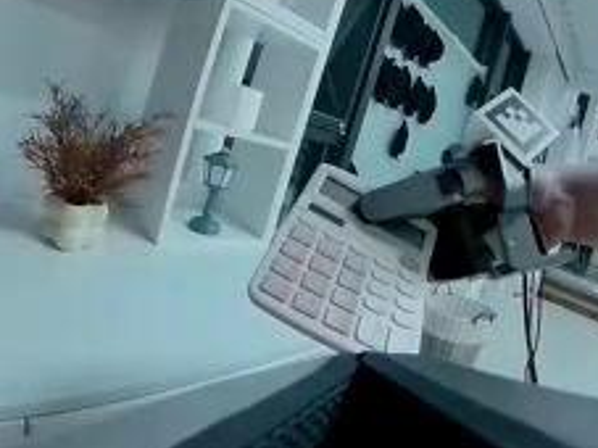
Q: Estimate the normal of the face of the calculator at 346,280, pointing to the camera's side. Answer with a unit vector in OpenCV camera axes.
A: x=0.35, y=-0.59, z=-0.73
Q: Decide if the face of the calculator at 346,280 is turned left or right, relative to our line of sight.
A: Right
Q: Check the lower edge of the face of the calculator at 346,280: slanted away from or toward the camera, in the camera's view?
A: Toward the camera
